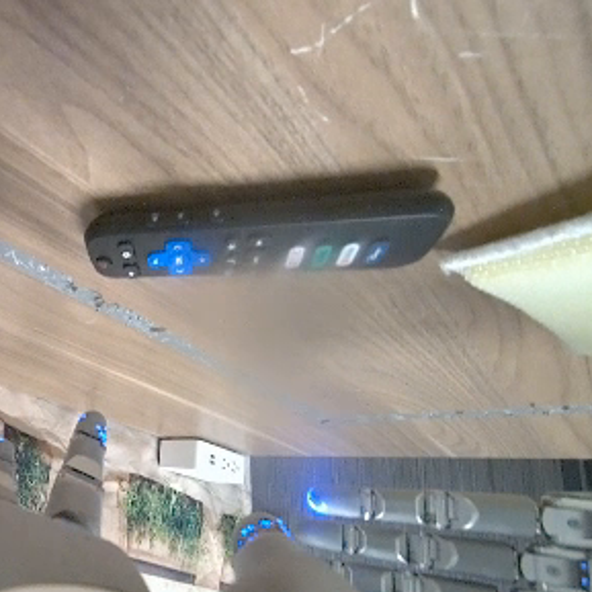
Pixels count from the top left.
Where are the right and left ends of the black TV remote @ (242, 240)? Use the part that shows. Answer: (448, 226) and (87, 250)
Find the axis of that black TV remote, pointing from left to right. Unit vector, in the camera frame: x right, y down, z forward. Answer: (0.99, 0.02, 0.10)
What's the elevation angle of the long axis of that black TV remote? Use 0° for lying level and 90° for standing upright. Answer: 1°.
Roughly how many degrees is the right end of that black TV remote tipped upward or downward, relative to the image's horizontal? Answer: 4° up.
